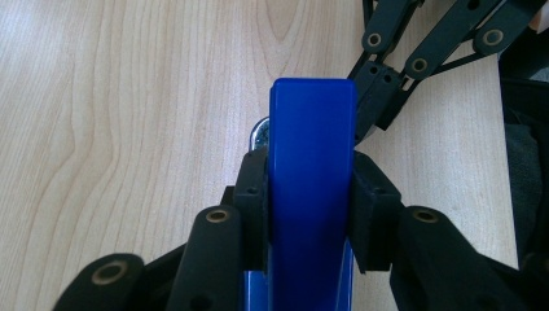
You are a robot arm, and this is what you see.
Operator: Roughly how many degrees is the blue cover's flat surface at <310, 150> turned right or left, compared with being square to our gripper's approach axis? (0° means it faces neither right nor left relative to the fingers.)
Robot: Left by 2°.
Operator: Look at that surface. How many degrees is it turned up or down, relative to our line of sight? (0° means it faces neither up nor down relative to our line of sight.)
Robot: Up by 8°.
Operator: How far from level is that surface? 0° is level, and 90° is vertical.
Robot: 5°.
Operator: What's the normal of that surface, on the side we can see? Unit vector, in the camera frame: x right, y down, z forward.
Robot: x=-0.04, y=-0.12, z=-0.99
